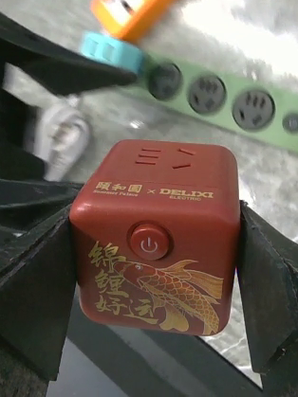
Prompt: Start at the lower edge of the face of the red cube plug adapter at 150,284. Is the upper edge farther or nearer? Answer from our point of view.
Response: nearer

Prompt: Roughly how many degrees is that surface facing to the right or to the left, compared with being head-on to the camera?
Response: 12 degrees left

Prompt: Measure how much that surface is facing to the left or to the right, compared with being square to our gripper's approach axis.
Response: 6 degrees left

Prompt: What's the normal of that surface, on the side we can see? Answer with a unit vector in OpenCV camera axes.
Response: x=-0.16, y=0.50, z=-0.85

